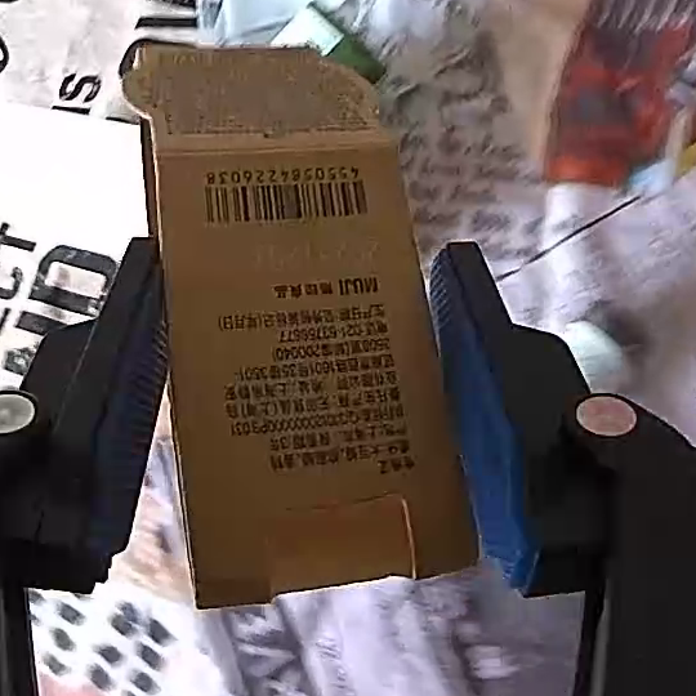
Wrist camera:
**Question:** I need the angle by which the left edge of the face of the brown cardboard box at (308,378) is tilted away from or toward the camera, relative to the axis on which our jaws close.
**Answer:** toward the camera by 6 deg

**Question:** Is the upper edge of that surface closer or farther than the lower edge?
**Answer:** farther

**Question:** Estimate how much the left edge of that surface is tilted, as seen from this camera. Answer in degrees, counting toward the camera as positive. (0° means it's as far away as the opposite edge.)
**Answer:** 7

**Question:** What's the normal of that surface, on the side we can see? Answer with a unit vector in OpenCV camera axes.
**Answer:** [0.17, -0.21, -0.96]

